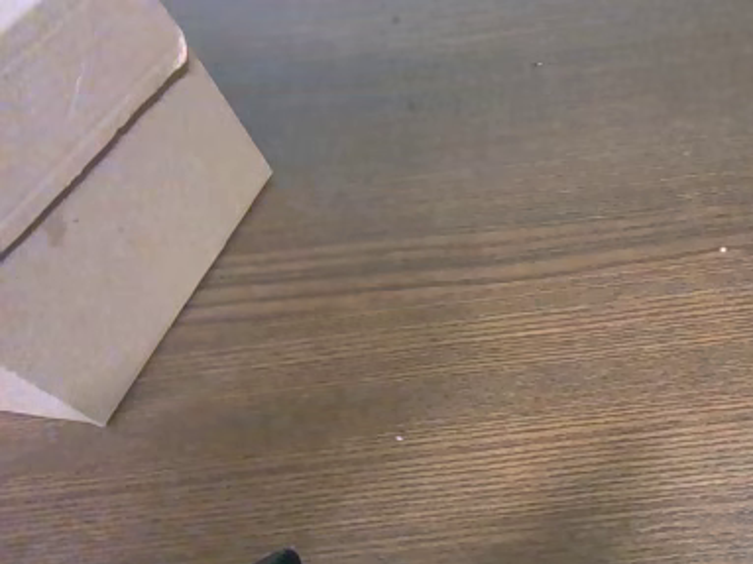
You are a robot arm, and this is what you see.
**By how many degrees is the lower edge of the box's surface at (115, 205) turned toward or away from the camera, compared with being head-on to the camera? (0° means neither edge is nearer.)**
Away from the camera by 4°

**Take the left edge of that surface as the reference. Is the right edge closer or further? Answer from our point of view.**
Further

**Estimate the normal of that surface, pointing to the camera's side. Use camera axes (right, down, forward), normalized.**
x=0.88, y=0.10, z=-0.47

